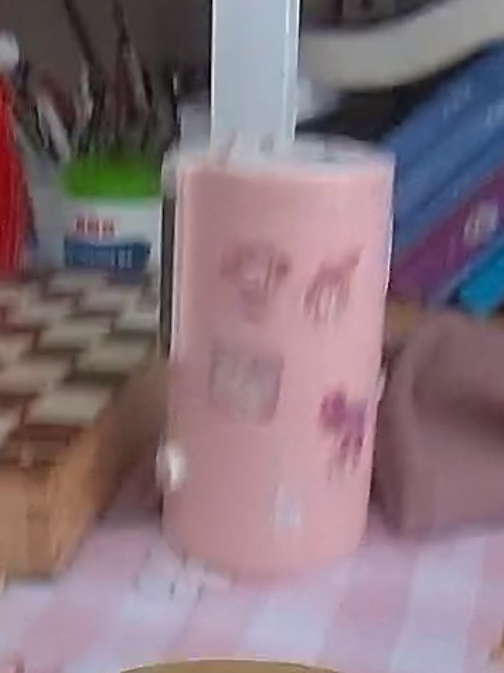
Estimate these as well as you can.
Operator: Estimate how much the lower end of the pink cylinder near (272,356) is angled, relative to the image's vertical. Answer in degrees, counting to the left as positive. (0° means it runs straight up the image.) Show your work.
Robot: Ends: lower (263,576); upper (281,137)
Result: 2
